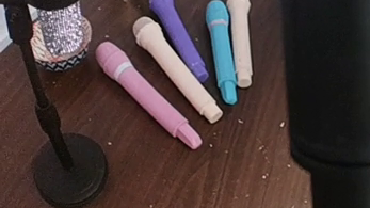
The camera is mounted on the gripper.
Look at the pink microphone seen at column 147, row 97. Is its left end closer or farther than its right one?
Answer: farther
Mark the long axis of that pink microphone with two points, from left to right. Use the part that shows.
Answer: column 98, row 46 and column 199, row 145
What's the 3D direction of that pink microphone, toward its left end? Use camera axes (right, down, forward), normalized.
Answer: x=-0.70, y=-0.61, z=0.36
